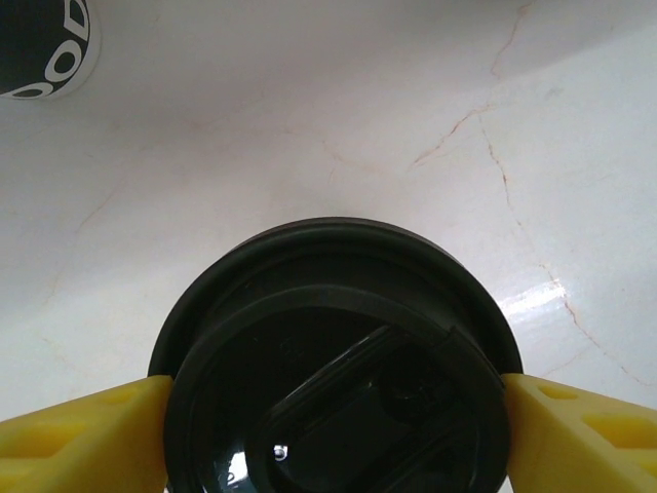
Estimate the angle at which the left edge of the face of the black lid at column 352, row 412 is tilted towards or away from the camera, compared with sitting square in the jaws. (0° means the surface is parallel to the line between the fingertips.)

Away by 1 deg.

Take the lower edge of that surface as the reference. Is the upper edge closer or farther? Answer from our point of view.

Closer.

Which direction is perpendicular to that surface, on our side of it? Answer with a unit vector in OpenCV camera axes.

[-0.04, 0.15, -0.99]

